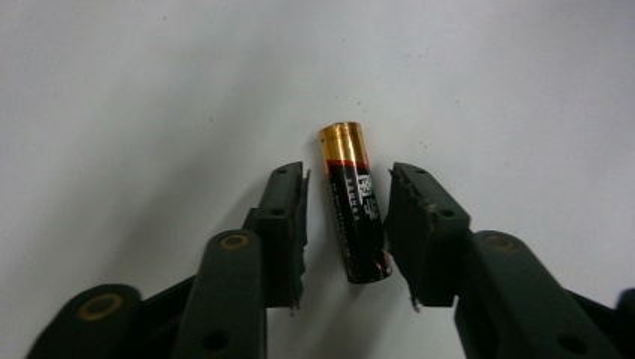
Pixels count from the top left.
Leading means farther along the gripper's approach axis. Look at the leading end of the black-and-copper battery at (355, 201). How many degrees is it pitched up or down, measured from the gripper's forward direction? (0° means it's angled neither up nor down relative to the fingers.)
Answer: 65° up
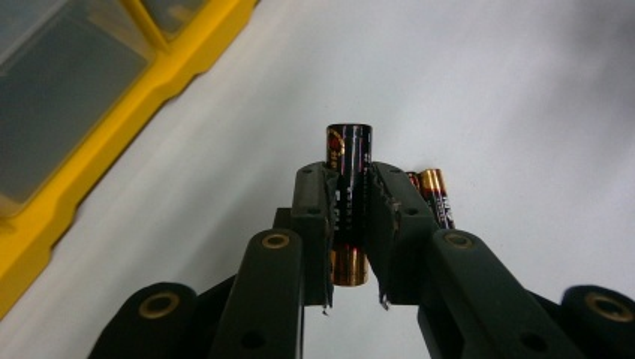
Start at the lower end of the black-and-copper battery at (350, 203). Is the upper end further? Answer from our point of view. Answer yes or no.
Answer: no
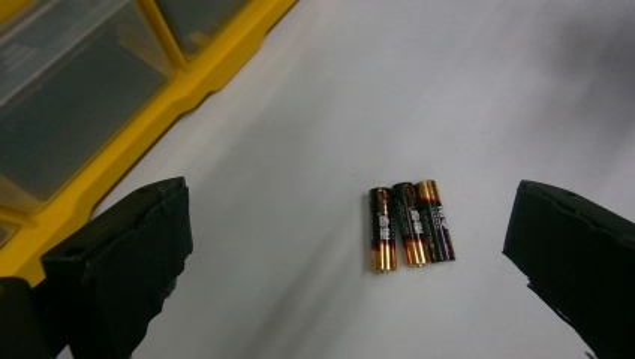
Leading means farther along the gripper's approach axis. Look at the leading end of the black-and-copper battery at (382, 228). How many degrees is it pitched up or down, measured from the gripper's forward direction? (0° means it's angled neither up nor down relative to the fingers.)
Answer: 54° up
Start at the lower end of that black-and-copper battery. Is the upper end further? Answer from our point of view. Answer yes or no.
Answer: yes
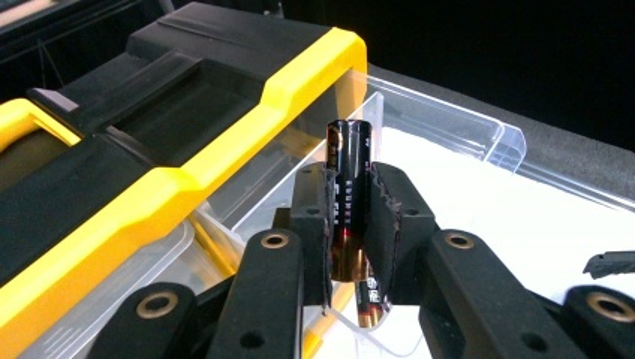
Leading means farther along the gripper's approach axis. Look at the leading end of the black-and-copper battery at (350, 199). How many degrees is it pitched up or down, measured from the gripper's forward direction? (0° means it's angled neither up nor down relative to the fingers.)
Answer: 73° up
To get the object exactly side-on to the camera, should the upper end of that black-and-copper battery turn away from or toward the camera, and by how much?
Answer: turn it 5° away from the camera
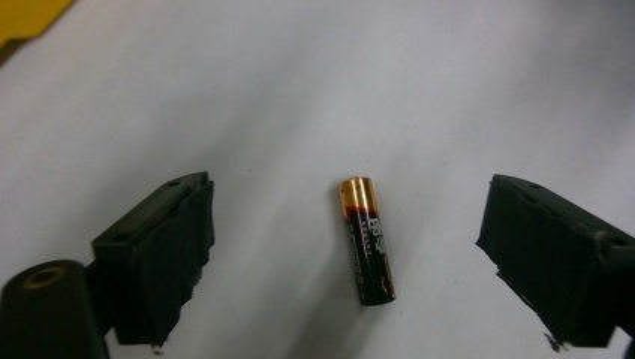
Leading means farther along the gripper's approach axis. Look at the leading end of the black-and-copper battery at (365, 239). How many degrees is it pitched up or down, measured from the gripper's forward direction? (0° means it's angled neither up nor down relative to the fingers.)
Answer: 59° up
